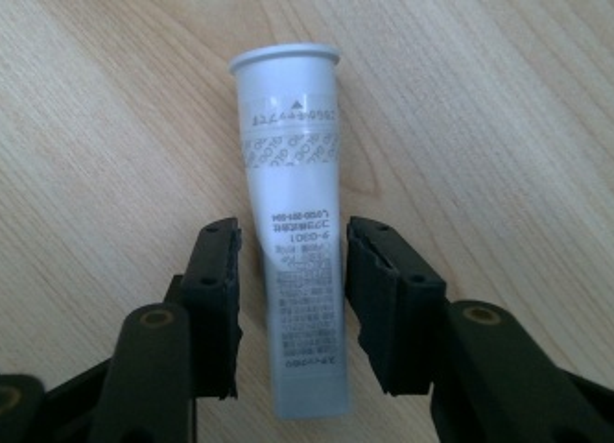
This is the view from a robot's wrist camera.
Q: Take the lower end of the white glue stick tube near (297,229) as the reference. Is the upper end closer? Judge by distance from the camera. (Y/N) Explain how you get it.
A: Ends: upper (282,45); lower (312,417)
Axis, lower to upper (right, down, forward): [-0.08, -0.98, -0.19]
Result: Y
